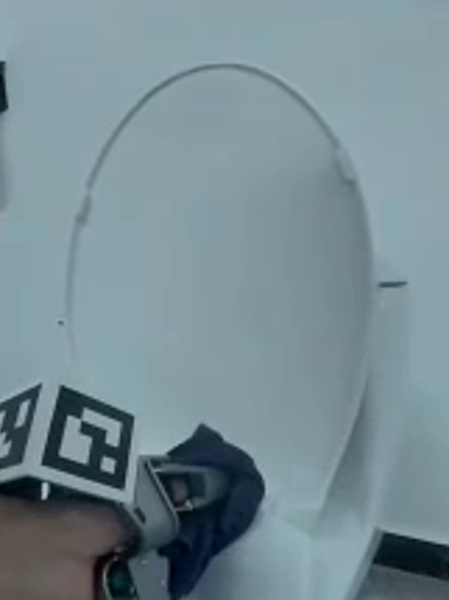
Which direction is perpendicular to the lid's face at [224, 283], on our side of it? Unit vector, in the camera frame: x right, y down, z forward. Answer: (-0.46, -0.04, -0.89)
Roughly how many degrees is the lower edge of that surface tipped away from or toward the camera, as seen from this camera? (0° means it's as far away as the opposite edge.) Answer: Toward the camera by 5 degrees
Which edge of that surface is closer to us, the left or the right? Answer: The right edge
